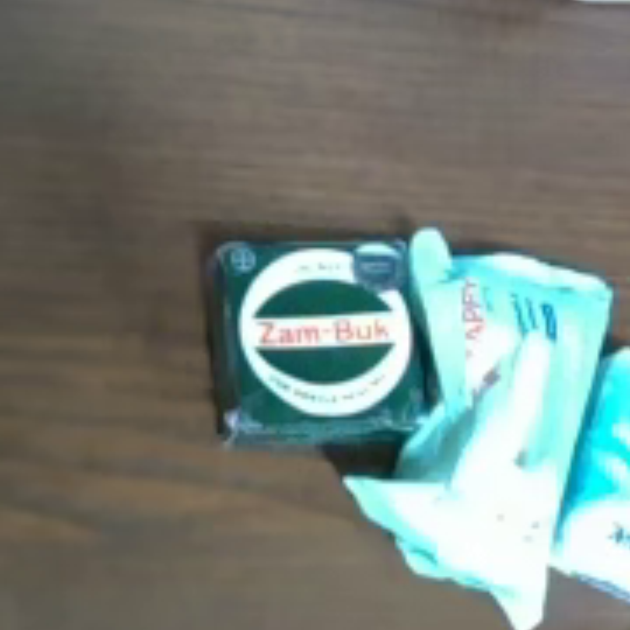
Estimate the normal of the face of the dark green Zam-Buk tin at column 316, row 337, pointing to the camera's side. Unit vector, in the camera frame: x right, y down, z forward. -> x=0.24, y=-0.35, z=-0.91
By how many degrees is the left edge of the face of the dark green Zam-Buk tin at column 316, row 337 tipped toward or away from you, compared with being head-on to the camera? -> Toward by 15 degrees.
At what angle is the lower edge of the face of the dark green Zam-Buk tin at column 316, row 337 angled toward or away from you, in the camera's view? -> Toward by 20 degrees.
